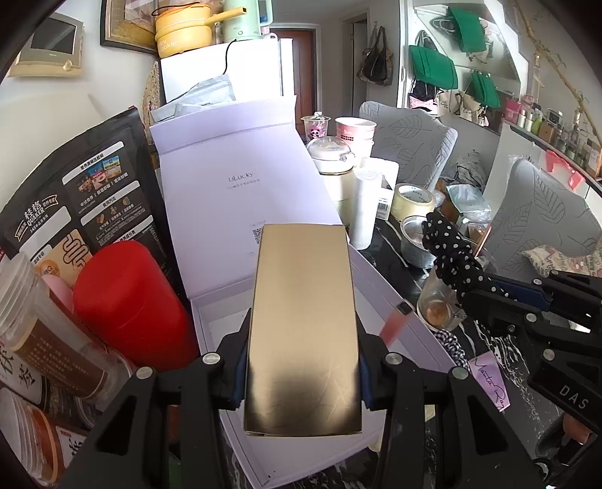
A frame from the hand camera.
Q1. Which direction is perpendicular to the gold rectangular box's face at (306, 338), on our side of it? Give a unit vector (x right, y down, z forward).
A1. (0.02, -0.57, -0.82)

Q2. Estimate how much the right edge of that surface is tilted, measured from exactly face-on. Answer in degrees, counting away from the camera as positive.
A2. 2

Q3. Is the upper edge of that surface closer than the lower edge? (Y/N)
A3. N

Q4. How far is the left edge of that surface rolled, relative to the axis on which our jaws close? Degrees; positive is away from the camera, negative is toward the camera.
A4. 0

